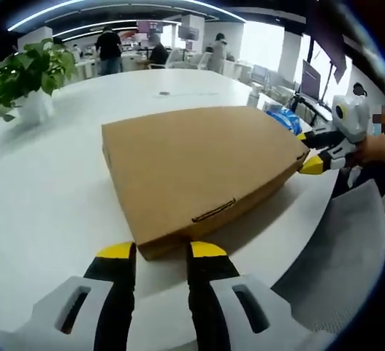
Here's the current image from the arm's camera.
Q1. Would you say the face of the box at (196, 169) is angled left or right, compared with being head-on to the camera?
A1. Right

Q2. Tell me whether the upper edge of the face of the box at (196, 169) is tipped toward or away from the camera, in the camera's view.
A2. Away

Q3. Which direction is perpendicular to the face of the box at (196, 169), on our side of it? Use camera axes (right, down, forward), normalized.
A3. (0.19, -0.64, -0.75)

